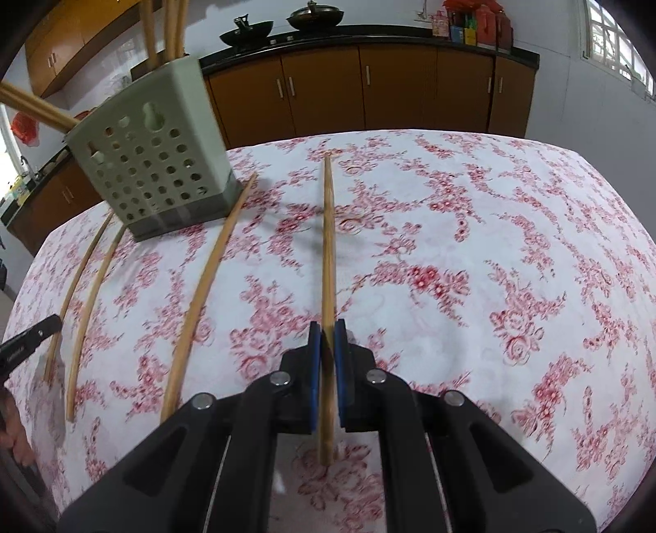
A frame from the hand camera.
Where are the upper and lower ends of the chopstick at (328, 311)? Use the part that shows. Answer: (329, 155) and (326, 465)
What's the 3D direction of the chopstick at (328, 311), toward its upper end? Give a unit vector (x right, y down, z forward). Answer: (0.01, -0.77, 0.63)
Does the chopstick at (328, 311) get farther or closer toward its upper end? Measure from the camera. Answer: farther
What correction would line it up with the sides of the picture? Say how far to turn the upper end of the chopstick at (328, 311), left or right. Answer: turn it 1° left
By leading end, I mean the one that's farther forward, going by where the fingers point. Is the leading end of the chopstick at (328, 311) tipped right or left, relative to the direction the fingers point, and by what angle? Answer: 1° right
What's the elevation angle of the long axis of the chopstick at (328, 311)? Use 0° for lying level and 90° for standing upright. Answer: 1°
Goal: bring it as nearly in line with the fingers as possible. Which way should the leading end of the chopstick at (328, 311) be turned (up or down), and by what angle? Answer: turn it 36° down
